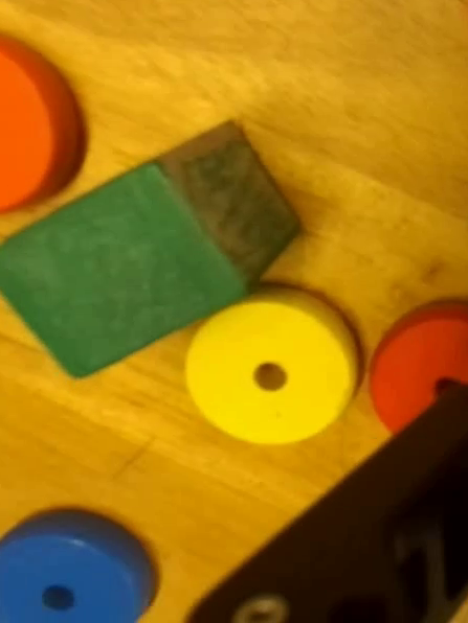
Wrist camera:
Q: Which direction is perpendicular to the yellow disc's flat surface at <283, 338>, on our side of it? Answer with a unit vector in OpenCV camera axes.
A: x=-0.29, y=0.39, z=-0.87
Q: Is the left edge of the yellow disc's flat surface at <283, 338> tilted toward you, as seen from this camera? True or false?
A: false
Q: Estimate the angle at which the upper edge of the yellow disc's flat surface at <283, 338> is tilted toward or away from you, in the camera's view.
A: toward by 26 deg
